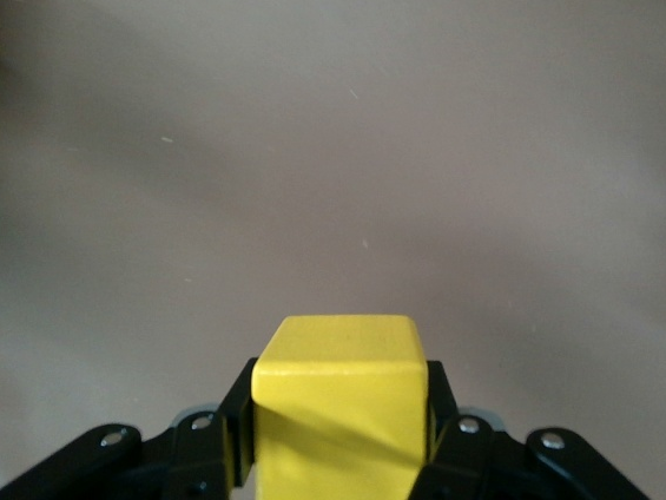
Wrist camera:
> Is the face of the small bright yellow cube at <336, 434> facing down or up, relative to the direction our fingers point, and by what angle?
2 degrees up
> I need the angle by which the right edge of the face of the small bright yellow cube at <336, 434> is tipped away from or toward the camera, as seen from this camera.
4 degrees toward
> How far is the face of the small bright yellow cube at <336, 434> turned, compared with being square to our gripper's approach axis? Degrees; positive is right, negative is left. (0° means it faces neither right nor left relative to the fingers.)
0
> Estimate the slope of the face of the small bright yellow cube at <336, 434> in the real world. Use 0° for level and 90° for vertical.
11 degrees
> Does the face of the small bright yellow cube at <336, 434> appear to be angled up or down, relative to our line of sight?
Down
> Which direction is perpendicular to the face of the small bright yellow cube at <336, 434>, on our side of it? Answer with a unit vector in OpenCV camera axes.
x=-0.08, y=0.14, z=-0.99
